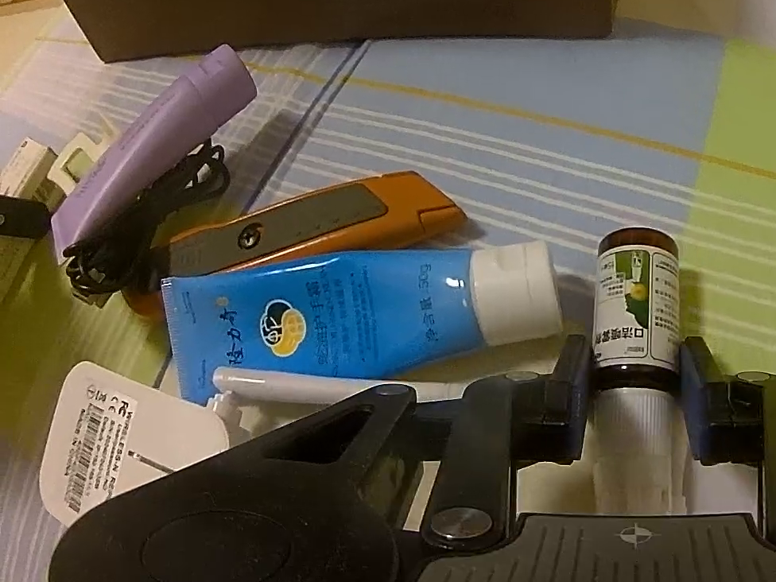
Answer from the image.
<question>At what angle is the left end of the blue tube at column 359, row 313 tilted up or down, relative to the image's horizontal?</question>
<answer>5 degrees down</answer>
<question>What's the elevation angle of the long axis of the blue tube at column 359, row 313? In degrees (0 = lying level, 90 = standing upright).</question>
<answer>6 degrees</answer>
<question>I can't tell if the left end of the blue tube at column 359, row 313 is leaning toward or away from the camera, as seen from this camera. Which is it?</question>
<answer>away</answer>
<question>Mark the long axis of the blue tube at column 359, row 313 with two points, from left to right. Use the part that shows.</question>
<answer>column 165, row 327 and column 557, row 292</answer>
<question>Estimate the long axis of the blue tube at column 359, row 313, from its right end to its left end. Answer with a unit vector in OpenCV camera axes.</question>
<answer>[-0.89, 0.10, 0.45]</answer>
